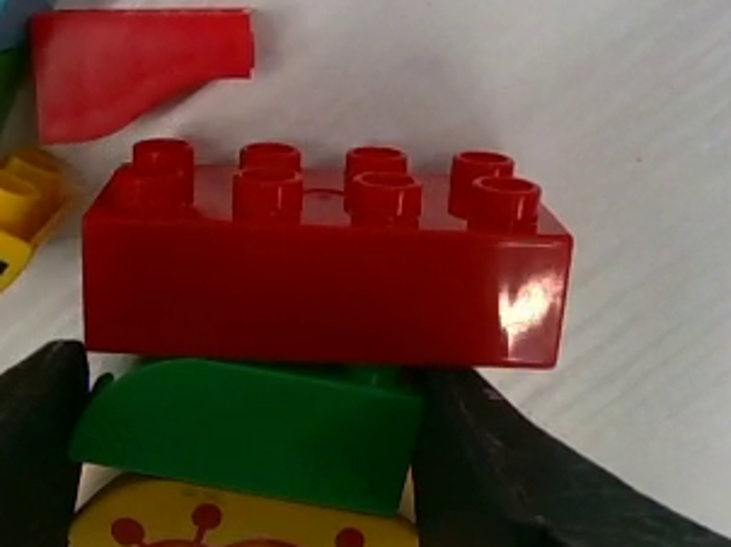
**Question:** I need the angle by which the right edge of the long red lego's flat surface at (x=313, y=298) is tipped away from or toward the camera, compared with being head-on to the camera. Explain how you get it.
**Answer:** Normal (right, down, forward): [0.11, 0.29, -0.95]
Result: away by 3 degrees

